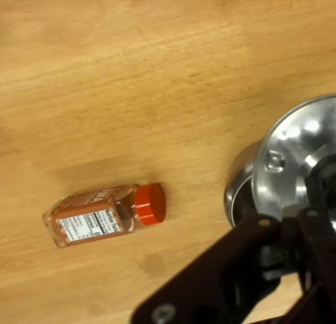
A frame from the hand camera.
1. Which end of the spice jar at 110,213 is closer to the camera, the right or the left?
right
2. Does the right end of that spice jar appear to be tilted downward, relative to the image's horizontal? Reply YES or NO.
NO
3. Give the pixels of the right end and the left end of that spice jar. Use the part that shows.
165,199 and 45,228
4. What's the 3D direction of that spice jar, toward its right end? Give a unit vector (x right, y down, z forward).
(0.95, -0.23, -0.23)
